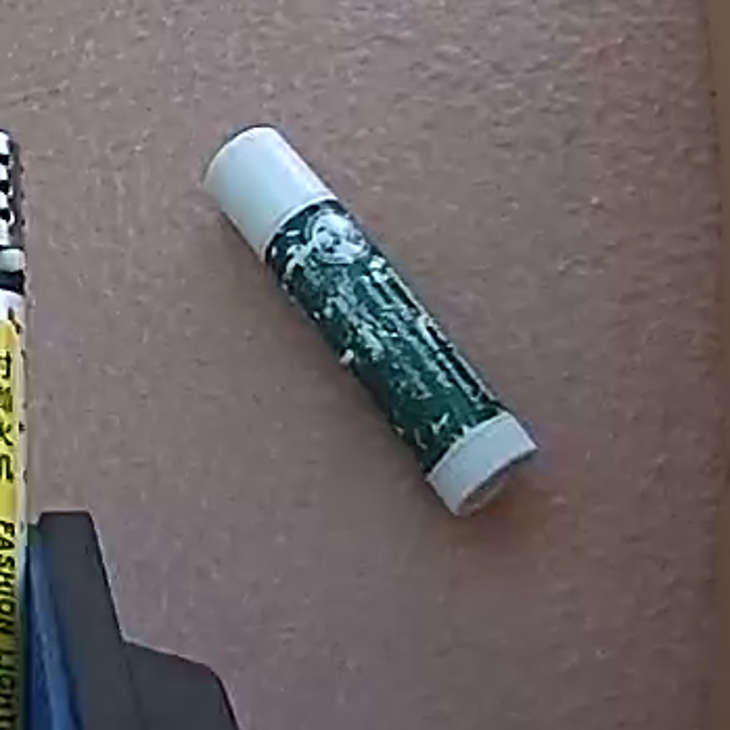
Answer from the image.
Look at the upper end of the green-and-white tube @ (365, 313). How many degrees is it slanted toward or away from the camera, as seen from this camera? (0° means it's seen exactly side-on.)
Away by 22°.
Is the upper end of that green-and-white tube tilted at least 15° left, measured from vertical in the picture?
Yes.
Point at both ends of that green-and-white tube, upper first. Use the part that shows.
(224, 140) and (500, 489)
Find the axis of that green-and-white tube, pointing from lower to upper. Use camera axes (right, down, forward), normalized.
(-0.58, -0.74, 0.34)
